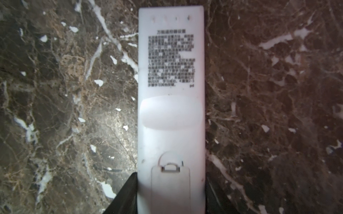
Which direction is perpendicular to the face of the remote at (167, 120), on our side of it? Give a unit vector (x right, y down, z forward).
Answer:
x=-0.03, y=-0.06, z=-1.00
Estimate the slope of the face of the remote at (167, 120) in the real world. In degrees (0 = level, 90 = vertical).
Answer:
2°
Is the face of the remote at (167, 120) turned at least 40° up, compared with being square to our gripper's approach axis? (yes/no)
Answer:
No
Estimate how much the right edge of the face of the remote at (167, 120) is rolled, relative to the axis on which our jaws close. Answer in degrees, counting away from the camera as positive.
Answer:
-3
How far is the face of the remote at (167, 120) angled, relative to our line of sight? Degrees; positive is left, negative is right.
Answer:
4
